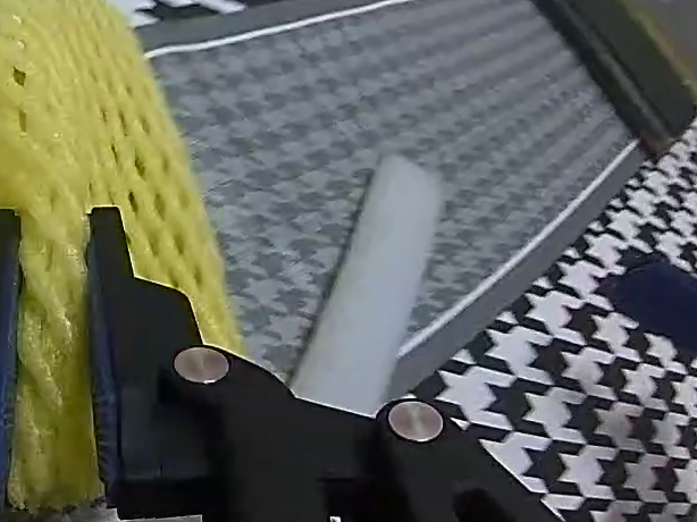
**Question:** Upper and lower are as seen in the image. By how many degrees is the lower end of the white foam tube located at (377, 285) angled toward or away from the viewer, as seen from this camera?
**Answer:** toward by 38 degrees

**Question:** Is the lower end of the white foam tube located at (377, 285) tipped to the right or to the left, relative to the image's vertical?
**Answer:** left

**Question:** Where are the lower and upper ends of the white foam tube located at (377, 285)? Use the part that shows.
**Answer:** (335, 408) and (412, 159)

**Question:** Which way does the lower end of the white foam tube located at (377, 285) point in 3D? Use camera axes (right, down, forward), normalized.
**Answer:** x=-0.25, y=0.75, z=-0.61

